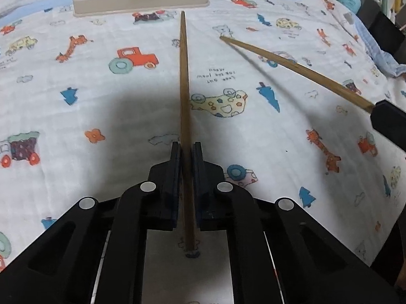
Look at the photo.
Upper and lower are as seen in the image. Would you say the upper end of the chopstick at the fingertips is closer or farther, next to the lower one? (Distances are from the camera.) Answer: farther
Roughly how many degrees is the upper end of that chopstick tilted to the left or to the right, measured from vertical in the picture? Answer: 2° to the left
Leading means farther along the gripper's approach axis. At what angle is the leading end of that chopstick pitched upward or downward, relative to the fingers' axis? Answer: 40° upward
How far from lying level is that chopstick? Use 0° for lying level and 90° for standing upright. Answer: 1°
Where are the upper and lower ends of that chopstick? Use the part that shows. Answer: 182,11 and 190,250
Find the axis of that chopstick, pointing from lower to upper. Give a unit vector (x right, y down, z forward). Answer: [-0.07, -0.94, 0.33]
